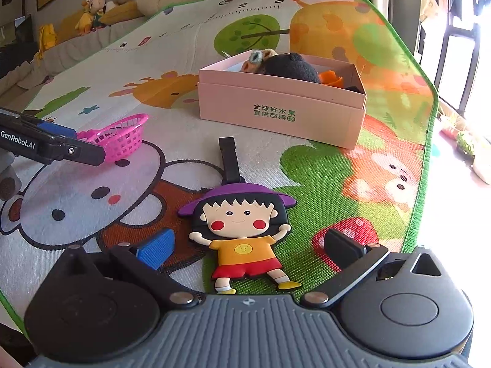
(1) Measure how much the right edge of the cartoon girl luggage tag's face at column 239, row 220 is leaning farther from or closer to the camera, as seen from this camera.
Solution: closer to the camera by 2°
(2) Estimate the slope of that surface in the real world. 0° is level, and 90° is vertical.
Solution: 1°
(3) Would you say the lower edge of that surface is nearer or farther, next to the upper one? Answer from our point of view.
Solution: nearer
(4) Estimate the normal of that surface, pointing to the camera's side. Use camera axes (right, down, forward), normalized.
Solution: [0.00, -0.74, -0.67]
